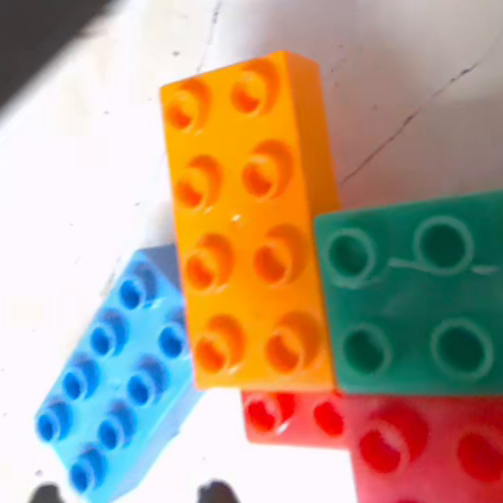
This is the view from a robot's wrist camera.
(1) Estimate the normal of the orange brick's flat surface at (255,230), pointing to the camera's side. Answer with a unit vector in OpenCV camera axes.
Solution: [-0.43, 0.07, -0.90]
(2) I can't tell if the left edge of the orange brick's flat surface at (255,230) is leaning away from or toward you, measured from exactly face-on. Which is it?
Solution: away
